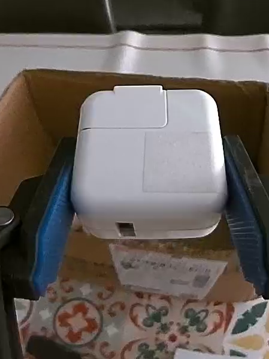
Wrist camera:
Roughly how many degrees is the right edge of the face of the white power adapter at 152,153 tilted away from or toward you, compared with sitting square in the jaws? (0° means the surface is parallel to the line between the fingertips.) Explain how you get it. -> Normal (right, down, forward): x=-0.04, y=-0.37, z=-0.93
Line between the fingertips: x=1.00, y=0.01, z=-0.03
Result: 0°
